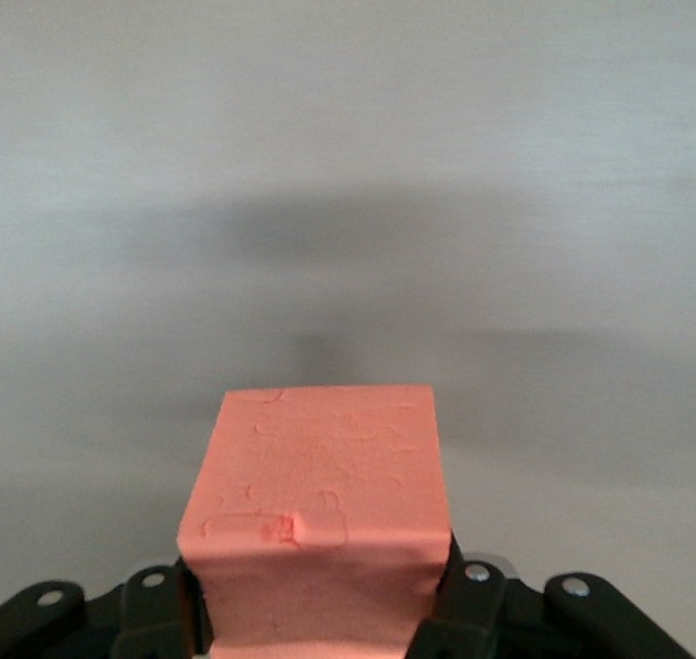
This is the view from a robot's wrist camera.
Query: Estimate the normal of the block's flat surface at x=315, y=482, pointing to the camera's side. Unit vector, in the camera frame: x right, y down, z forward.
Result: x=-0.03, y=-0.87, z=-0.49
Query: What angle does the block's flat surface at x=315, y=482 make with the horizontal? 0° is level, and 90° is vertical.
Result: 76°
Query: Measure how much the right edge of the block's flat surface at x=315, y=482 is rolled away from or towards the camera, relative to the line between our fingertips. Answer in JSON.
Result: {"direction": "none", "degrees": 0}
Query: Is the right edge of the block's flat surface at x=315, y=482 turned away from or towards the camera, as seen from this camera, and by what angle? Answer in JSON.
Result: {"direction": "towards", "degrees": 6}
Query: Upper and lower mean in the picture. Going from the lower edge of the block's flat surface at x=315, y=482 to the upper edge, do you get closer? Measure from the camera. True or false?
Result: false
